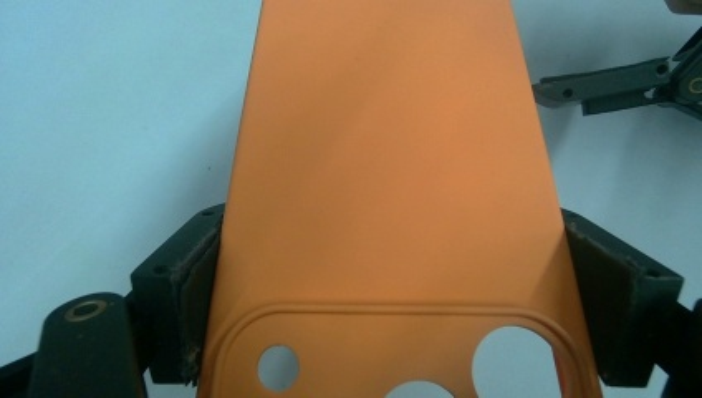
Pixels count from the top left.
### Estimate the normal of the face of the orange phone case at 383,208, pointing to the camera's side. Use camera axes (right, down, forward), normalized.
(0.01, -0.36, -0.93)

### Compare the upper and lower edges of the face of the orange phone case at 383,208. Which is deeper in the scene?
upper

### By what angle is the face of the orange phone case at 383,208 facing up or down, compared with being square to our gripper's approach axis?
40 deg up

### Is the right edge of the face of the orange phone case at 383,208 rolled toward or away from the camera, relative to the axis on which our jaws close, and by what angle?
1 deg away

